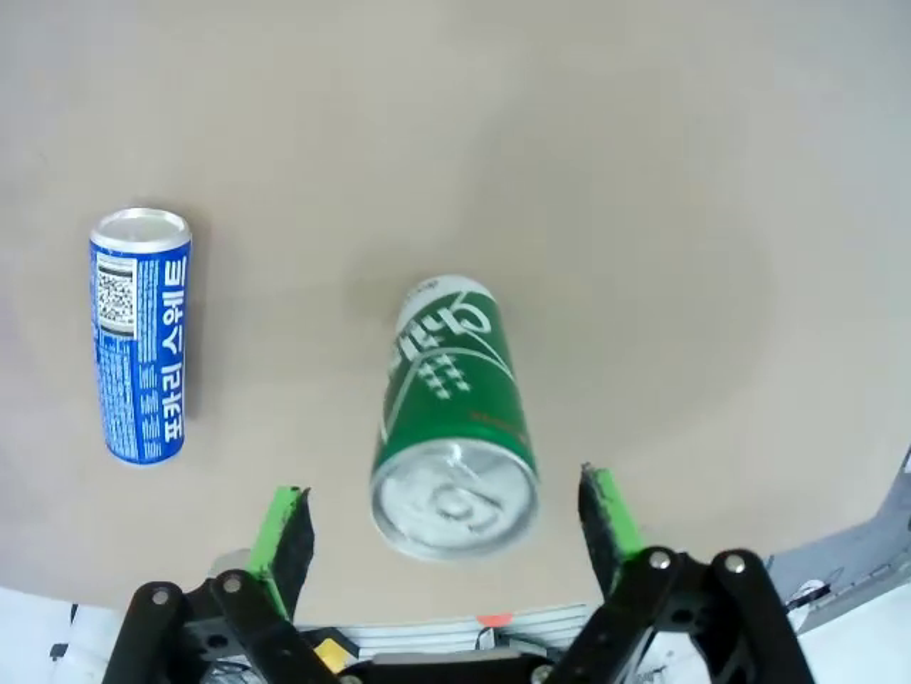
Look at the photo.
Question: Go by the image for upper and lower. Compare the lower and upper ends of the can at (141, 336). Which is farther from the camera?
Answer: lower

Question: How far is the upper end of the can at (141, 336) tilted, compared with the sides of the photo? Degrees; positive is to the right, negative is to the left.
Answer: 0

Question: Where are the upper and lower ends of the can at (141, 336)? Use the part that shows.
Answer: (147, 208) and (148, 464)

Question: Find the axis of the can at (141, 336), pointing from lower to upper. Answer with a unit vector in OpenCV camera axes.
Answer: (0.30, -0.85, -0.43)

